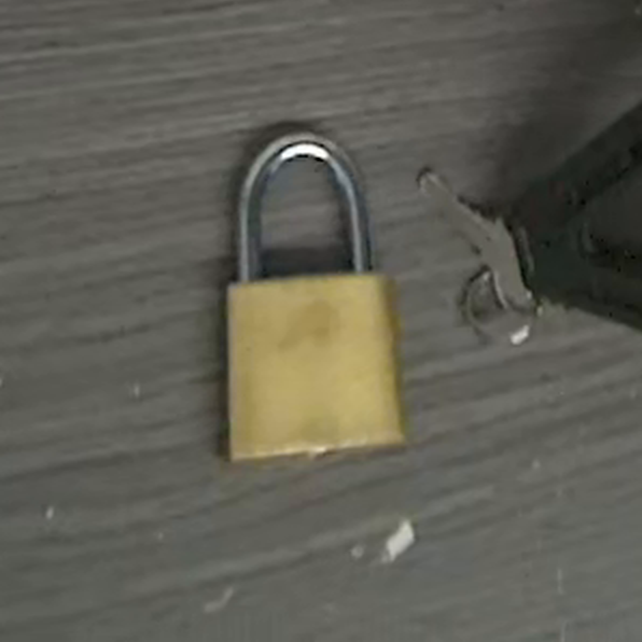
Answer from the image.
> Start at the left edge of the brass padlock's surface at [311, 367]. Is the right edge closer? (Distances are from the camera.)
Nope
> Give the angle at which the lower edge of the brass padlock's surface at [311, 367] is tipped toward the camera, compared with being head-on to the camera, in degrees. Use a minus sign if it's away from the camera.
6
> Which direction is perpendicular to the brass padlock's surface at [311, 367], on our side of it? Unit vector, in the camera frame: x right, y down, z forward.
x=0.23, y=-0.12, z=-0.97
